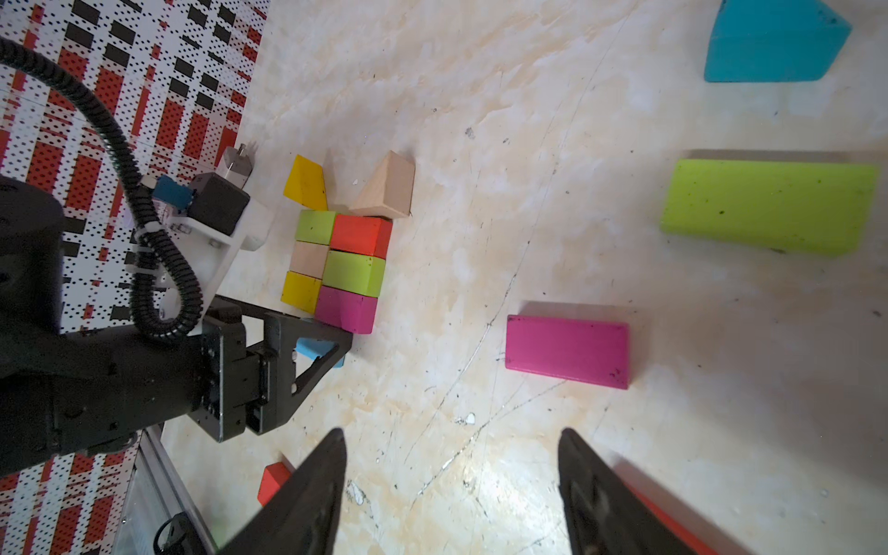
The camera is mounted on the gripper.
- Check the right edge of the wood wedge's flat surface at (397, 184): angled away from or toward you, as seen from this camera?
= Away from me
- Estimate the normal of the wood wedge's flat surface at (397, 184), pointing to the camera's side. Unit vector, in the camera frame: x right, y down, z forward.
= [0.79, -0.02, -0.61]
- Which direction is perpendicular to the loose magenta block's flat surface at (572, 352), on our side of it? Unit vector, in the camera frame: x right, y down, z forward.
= [-0.55, -0.13, -0.82]
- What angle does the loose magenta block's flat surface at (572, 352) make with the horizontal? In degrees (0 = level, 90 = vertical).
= 1 degree
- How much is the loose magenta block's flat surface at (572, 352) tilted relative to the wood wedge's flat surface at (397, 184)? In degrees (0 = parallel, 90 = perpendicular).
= 86 degrees
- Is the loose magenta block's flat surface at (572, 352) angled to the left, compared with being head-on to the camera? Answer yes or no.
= Yes
